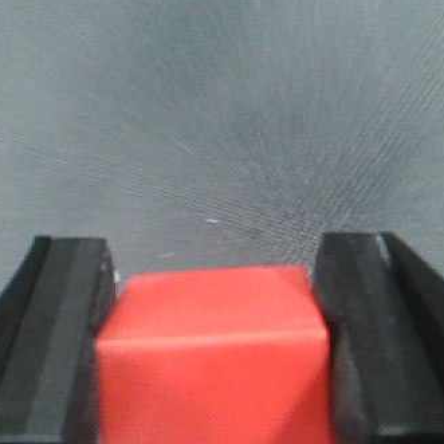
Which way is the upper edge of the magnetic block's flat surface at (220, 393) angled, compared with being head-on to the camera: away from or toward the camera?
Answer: Toward.
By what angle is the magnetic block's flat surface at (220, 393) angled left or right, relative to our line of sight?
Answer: 1 deg right.
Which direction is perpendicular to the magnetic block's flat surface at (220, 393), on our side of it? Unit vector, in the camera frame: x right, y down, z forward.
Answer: [0.01, 0.37, -0.93]
